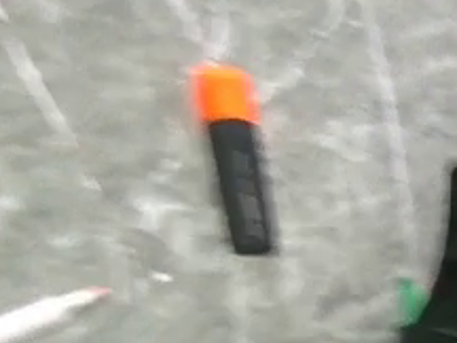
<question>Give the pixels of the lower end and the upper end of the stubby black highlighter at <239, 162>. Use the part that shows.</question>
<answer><259, 254> and <219, 63></answer>
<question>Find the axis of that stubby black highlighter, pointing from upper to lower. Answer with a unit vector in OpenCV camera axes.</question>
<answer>x=0.14, y=0.87, z=-0.48</answer>
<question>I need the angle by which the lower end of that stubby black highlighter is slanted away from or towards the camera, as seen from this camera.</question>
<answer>29° towards the camera</answer>
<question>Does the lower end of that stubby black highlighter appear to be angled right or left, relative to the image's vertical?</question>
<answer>right</answer>
